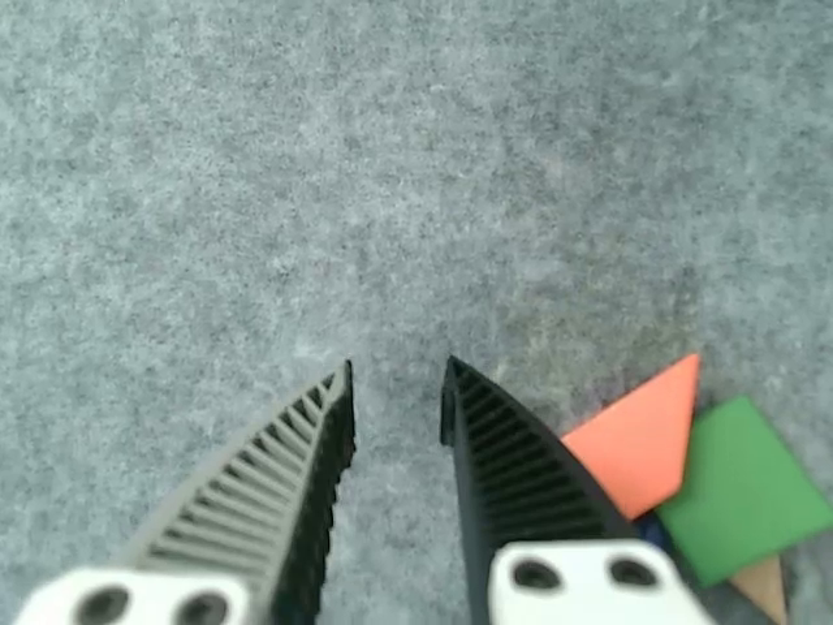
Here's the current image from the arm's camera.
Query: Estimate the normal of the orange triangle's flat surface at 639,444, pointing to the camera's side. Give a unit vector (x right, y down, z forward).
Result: [-0.41, -0.32, -0.85]
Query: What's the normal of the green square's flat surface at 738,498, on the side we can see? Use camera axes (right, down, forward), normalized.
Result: [-0.32, -0.32, -0.89]
